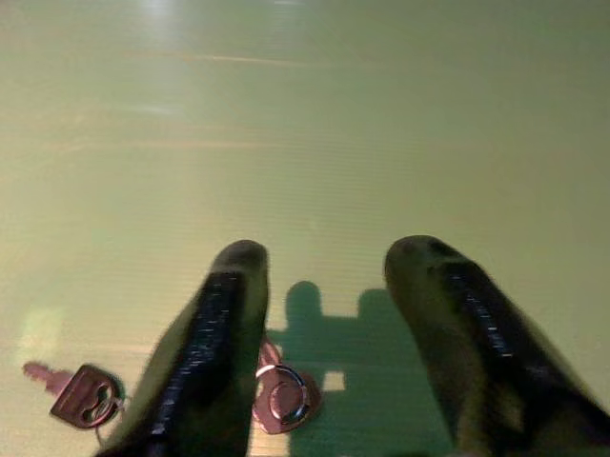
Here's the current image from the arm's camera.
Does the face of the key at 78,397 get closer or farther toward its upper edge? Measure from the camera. farther
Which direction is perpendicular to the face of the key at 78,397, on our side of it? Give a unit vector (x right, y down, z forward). (0.00, -0.56, -0.83)
